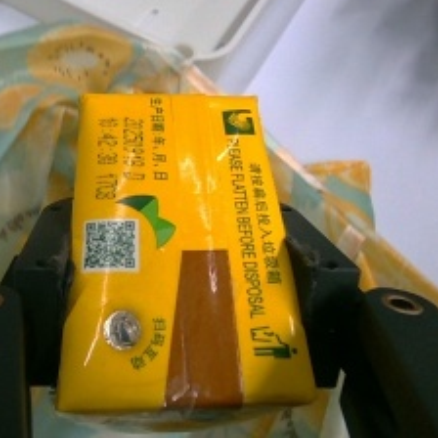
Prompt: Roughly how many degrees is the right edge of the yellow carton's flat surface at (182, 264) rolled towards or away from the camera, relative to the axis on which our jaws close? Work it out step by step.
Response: Normal (right, down, forward): [0.22, -0.49, -0.84]
Line between the fingertips: [0.98, 0.00, 0.21]
Result: away from the camera by 2°

